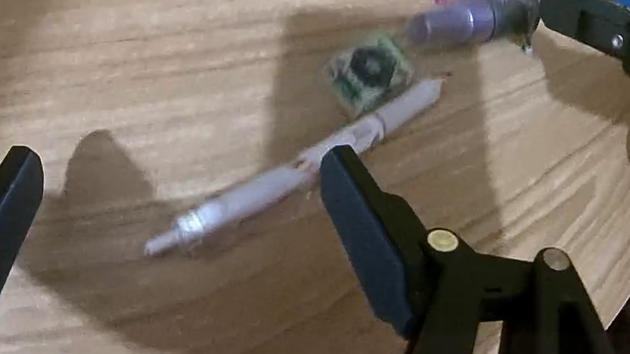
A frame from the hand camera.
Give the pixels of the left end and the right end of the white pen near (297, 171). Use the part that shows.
(143, 249) and (441, 77)

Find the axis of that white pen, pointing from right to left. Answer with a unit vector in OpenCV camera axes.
[-0.76, 0.45, -0.47]

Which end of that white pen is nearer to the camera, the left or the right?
the left end

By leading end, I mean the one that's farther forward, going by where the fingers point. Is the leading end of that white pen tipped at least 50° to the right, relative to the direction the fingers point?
yes

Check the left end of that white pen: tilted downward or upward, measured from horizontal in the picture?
downward

